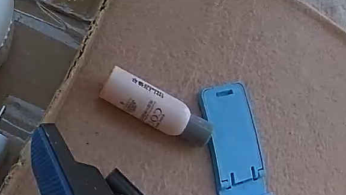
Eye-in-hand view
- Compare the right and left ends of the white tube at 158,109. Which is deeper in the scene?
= right
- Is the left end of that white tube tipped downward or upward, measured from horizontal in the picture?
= up
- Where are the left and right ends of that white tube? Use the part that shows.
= 106,80 and 208,139
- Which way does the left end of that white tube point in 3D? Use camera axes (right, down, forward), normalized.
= (-0.85, -0.47, -0.21)
